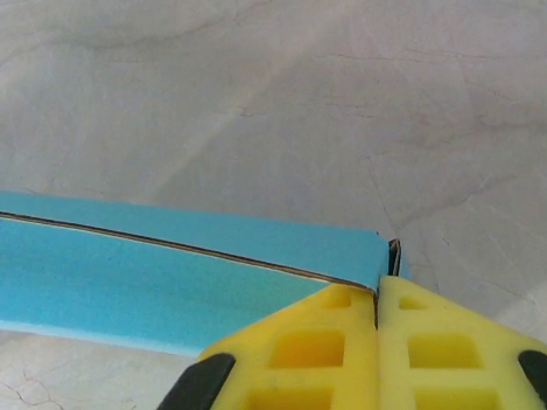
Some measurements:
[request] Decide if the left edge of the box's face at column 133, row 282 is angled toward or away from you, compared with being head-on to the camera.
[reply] away
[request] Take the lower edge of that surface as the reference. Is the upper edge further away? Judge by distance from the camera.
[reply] no
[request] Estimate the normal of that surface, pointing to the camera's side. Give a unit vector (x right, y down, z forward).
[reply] x=-0.39, y=0.11, z=-0.91
